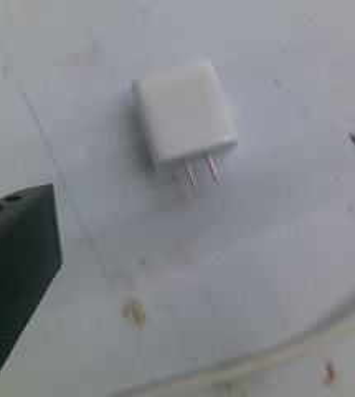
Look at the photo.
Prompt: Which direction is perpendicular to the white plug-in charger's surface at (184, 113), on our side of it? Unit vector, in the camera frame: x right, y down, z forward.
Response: [-0.02, -0.10, -0.99]

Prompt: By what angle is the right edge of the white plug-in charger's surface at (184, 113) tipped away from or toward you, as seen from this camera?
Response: 0 deg

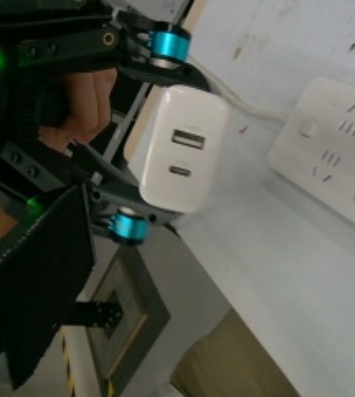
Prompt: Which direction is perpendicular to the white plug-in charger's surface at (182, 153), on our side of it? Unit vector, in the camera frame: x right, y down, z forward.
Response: [-0.02, 0.26, -0.97]

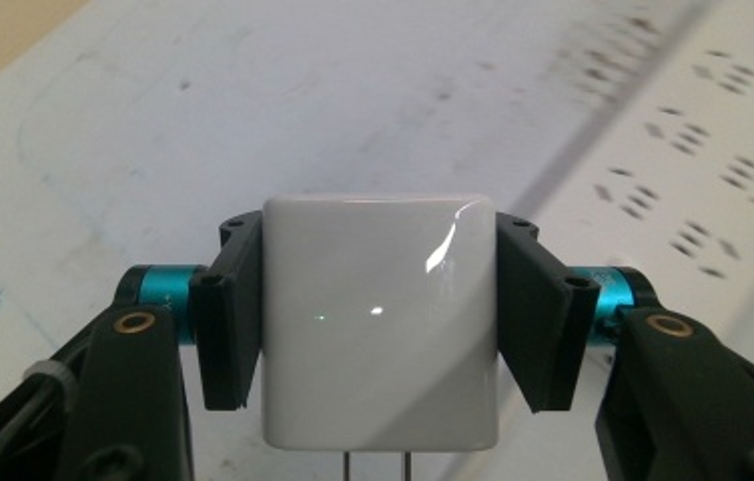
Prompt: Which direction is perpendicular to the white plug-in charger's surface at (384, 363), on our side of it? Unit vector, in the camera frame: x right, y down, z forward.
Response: [0.05, 0.00, -1.00]

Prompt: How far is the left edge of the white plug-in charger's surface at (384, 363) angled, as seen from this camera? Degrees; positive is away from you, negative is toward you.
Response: -4

